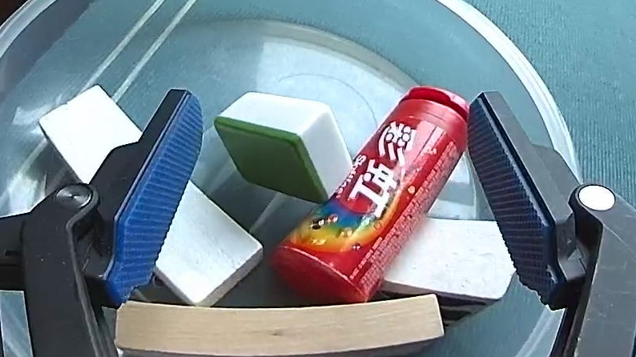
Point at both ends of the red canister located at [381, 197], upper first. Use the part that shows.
[450, 90] and [307, 298]
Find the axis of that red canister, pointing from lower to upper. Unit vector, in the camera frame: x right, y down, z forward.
x=0.55, y=-0.69, z=0.47
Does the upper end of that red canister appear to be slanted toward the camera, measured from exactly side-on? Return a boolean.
false
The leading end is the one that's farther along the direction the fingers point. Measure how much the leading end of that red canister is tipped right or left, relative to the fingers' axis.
34 degrees right
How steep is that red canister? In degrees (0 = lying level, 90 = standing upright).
1 degree
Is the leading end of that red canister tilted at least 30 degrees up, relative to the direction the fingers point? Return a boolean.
false
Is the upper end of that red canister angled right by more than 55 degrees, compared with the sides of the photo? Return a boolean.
false
